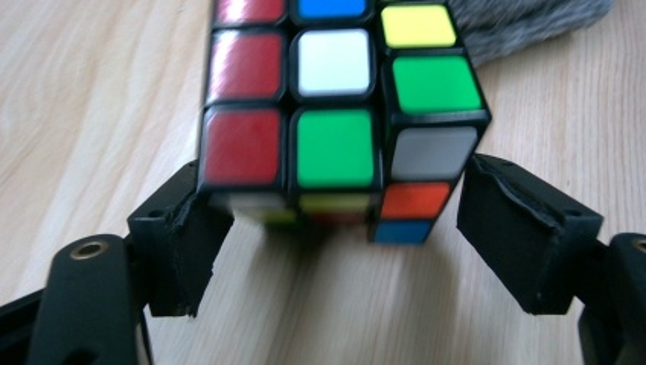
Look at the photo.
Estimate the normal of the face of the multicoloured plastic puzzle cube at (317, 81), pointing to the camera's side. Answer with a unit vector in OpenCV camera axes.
(-0.04, -0.27, -0.96)
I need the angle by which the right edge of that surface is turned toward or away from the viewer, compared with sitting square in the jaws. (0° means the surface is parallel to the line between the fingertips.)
2 deg toward
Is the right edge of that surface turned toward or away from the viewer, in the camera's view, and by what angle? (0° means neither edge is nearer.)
4 deg toward
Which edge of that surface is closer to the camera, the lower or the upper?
lower
